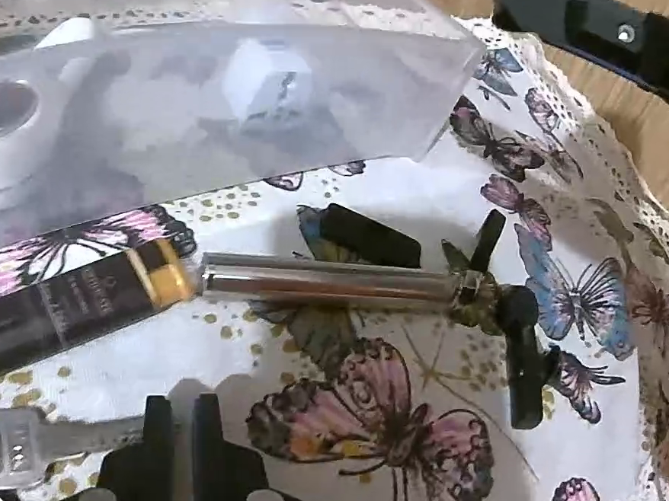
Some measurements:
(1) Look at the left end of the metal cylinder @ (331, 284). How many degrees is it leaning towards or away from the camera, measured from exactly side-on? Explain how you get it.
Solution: Ends: left (201, 274); right (459, 296)
Axis, right to left (right, down, forward): x=-0.90, y=-0.10, z=-0.42
Result: 27° towards
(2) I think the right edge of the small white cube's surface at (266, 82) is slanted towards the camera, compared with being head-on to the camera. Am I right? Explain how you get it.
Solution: Normal (right, down, forward): x=0.52, y=0.79, z=-0.32
Result: Nope
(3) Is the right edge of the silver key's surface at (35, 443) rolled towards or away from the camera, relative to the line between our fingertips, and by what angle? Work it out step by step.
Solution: Normal (right, down, forward): x=0.36, y=-0.64, z=-0.68
Line between the fingertips: x=0.95, y=0.02, z=0.32
Result: 7° away
